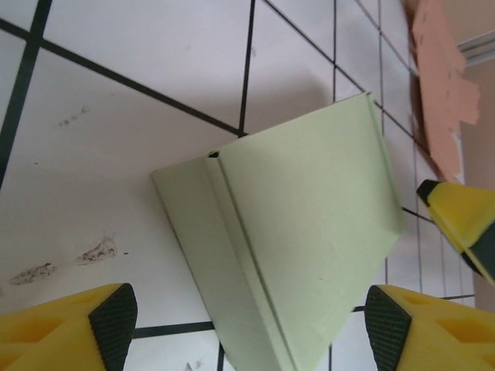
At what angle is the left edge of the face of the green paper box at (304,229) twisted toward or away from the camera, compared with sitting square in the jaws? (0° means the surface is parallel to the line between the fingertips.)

44° toward the camera.

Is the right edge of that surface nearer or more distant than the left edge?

More distant.

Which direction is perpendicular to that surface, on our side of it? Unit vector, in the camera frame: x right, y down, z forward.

(0.69, -0.12, -0.71)

